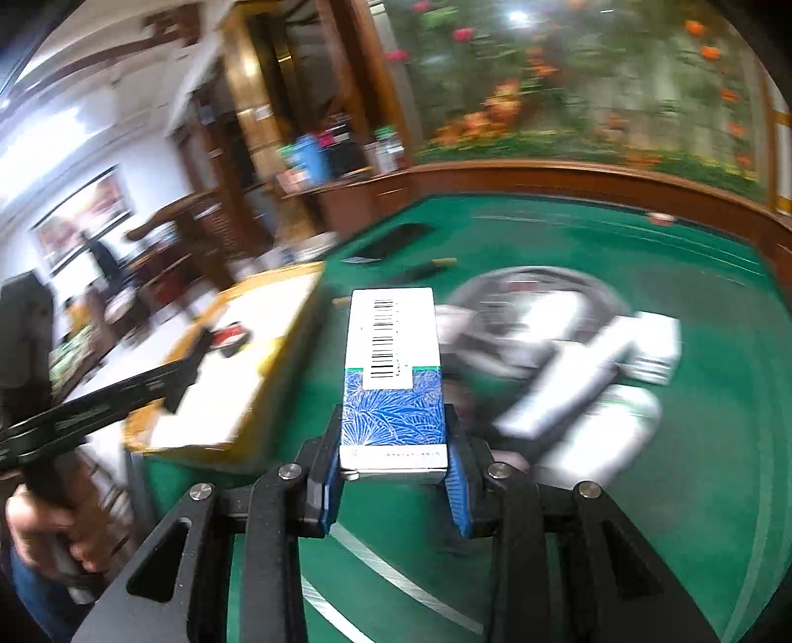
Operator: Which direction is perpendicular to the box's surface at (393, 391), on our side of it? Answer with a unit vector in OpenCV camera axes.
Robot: (-0.06, -0.60, -0.79)
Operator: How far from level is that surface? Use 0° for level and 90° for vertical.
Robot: 19 deg
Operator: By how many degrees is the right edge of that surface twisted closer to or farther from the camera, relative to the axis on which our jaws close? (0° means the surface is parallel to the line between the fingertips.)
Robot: 4 deg closer to the camera
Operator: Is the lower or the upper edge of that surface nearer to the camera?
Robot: The lower edge
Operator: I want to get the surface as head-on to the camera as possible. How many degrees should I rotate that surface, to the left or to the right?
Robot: Turn it 4 deg to the right
